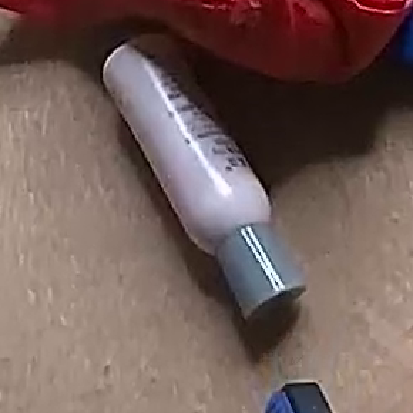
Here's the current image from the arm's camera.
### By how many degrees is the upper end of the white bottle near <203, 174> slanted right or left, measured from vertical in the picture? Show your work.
Ends: upper <124, 44>; lower <280, 306>
Result: Left by 31°

